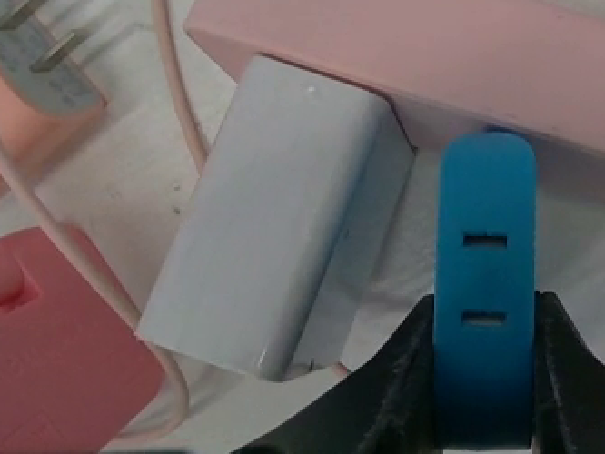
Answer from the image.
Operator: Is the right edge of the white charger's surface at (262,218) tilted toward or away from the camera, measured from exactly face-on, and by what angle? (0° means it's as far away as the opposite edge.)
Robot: Toward by 17 degrees
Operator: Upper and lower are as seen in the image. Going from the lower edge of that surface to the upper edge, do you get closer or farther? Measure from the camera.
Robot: Farther
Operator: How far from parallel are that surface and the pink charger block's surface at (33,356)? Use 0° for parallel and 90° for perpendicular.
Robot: 72 degrees
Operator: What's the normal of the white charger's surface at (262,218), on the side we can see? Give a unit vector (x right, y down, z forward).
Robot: x=-0.24, y=-0.16, z=-0.96
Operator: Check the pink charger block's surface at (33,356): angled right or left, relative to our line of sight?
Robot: Right
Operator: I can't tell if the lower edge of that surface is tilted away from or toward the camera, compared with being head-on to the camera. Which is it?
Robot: Toward
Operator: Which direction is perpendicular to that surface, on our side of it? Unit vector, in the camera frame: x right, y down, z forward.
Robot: x=0.78, y=-0.43, z=-0.46
